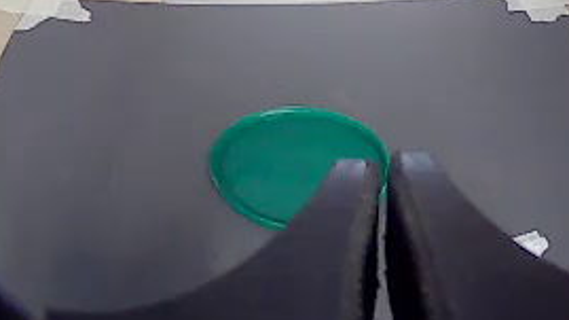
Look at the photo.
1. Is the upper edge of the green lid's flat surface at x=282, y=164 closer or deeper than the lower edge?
deeper
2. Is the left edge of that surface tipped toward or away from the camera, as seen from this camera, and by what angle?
away from the camera by 5 degrees
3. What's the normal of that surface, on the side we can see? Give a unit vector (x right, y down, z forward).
[-0.07, -0.66, -0.75]
